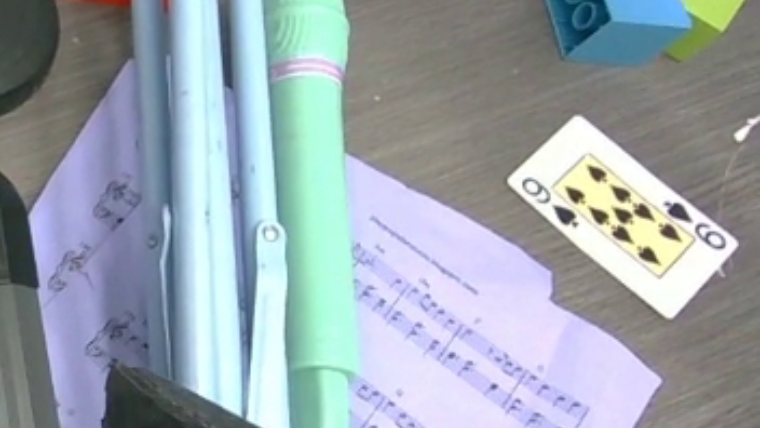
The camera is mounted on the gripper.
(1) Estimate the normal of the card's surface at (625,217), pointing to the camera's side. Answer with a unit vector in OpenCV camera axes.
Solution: [0.50, -0.44, -0.74]
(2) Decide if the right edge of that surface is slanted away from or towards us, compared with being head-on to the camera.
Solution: Away from us
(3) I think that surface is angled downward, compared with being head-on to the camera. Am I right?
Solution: No
